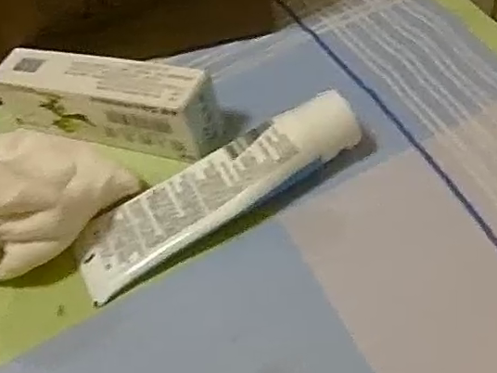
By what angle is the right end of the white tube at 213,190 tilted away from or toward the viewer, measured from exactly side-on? Toward by 6°
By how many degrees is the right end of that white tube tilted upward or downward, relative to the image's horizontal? Up by 31°
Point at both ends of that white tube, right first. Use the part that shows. 352,110 and 76,274
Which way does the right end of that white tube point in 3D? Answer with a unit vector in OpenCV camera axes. [0.86, -0.51, -0.05]
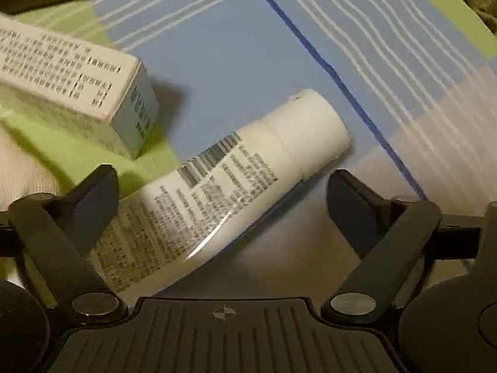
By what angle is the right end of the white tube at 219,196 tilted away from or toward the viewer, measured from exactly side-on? Away by 5°
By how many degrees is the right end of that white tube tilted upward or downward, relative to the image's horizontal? Up by 36°
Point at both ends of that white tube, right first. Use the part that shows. 332,108 and 101,278
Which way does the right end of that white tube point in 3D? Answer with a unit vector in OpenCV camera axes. [0.78, -0.60, 0.15]
